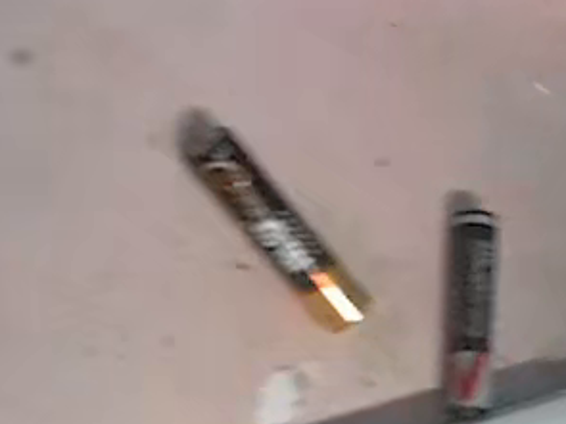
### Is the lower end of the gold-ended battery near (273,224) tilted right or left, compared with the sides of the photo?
right

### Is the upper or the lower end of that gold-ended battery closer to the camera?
the upper end

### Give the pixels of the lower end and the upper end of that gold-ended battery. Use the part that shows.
(357,325) and (186,120)

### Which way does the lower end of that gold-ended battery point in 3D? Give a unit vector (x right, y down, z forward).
(0.64, 0.75, 0.18)

